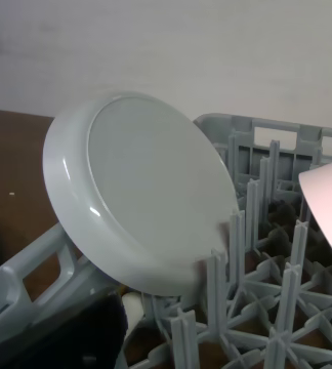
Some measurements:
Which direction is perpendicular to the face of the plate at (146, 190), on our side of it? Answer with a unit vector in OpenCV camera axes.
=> (0.64, -0.40, -0.65)
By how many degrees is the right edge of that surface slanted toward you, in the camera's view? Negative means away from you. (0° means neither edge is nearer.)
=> -41
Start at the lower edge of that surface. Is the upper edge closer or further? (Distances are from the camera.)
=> further
